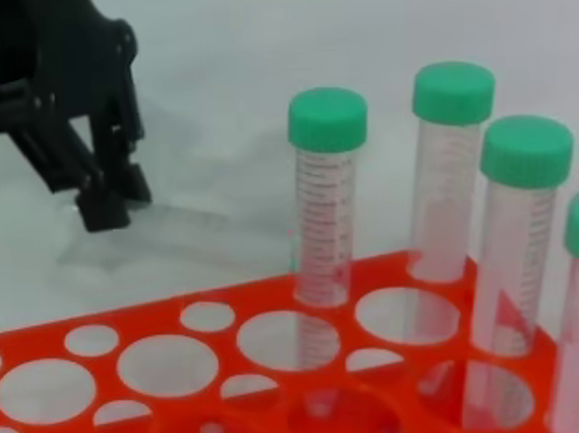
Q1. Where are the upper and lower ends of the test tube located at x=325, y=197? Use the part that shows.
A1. x=332, y=88 and x=319, y=306

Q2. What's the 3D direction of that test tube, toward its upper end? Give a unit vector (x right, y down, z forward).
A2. (0.03, -0.79, -0.61)

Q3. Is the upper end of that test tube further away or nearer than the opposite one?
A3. Nearer

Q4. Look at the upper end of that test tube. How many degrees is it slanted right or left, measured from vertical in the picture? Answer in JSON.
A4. {"direction": "right", "degrees": 3}

